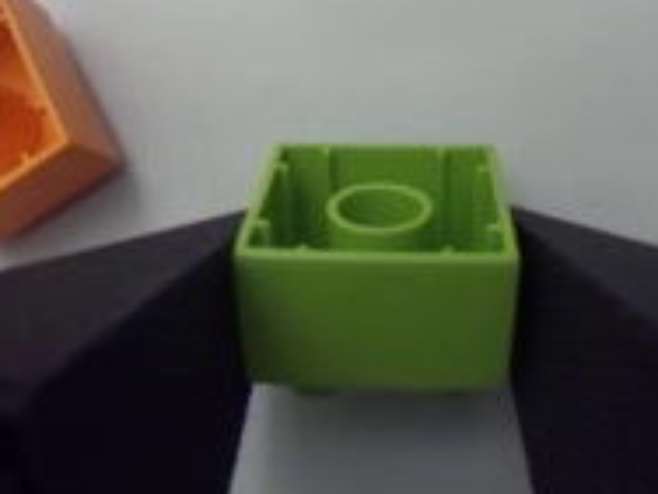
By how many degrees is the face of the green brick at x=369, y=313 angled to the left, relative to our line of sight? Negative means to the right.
4
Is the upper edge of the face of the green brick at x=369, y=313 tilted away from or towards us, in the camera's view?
towards
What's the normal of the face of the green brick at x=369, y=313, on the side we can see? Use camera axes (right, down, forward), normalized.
(-0.11, 0.48, -0.87)
